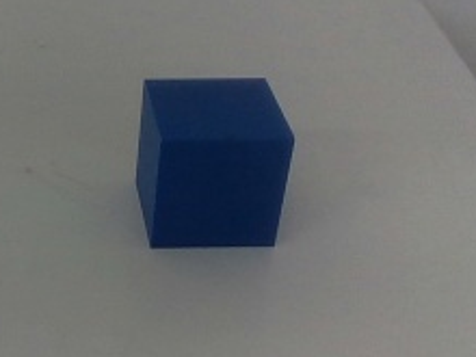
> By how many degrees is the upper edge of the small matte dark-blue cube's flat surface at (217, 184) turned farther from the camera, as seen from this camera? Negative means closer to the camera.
-33
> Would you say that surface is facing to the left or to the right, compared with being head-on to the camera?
To the right
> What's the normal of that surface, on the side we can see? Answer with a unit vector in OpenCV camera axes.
x=0.18, y=0.54, z=-0.82
